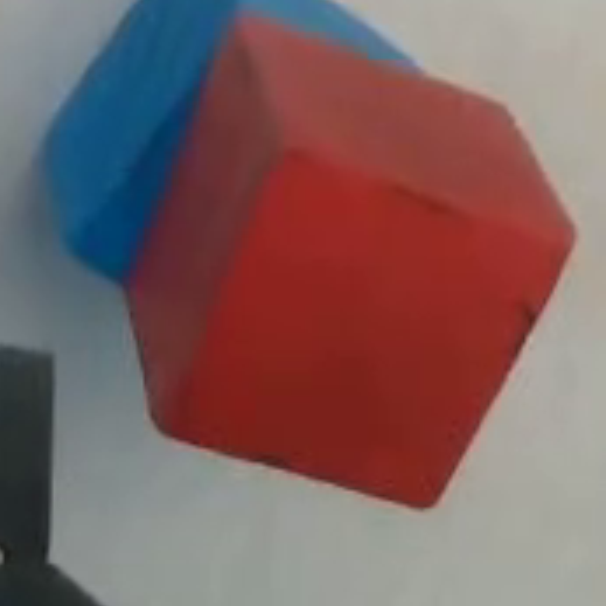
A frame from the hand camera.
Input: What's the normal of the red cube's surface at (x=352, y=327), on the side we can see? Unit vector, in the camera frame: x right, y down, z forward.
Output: x=0.17, y=0.51, z=-0.85
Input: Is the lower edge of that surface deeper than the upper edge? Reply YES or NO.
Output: YES
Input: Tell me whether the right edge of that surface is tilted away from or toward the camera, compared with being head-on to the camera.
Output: away
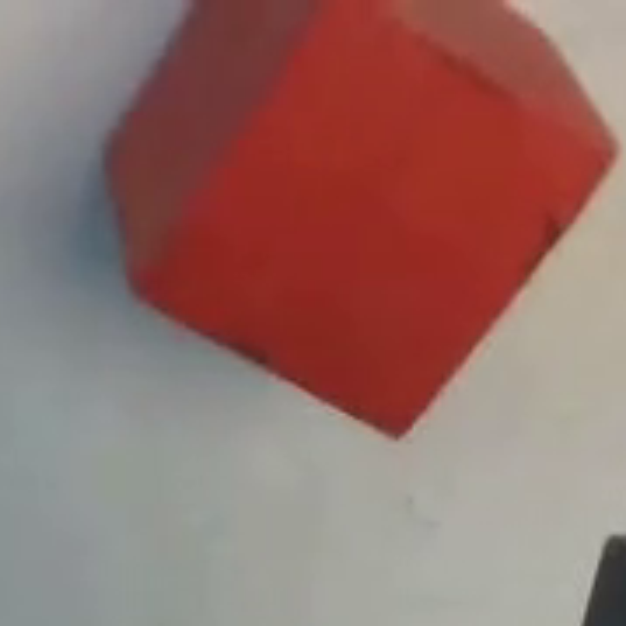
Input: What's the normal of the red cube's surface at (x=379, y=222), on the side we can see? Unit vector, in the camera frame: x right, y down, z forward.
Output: x=0.14, y=0.45, z=-0.88
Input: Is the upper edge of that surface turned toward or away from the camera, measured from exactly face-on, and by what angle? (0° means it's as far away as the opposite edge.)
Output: 25° toward
